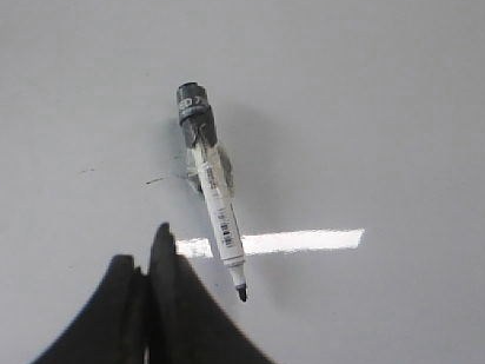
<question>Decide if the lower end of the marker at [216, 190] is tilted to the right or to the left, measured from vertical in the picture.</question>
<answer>to the right</answer>
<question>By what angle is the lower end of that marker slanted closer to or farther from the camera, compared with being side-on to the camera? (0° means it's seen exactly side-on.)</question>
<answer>closer to the camera by 3°</answer>
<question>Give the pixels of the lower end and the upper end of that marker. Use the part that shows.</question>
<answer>[244, 301] and [188, 82]</answer>
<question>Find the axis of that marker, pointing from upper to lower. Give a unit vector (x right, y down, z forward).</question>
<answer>x=0.25, y=0.97, z=-0.05</answer>
